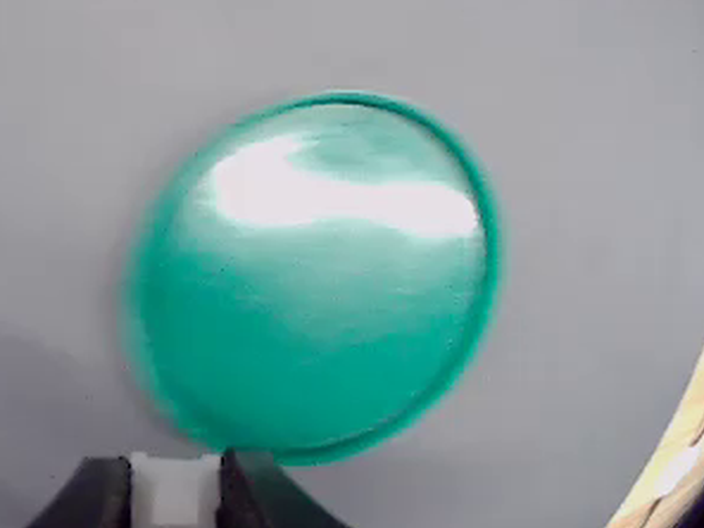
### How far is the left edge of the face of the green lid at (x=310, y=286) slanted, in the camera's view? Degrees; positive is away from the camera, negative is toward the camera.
-11

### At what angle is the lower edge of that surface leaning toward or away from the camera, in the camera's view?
10° away from the camera

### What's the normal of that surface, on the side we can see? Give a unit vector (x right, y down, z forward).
(0.25, 0.13, -0.96)

